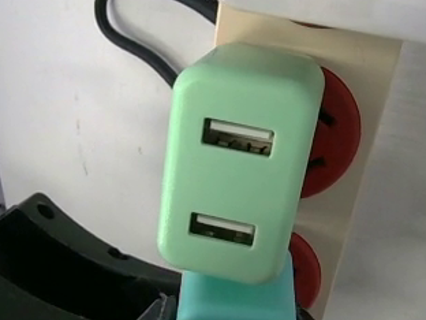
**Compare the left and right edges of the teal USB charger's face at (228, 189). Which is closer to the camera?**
right

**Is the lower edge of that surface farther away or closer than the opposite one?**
farther away

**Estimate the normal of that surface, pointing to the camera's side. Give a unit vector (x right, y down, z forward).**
(-0.16, 0.26, -0.95)

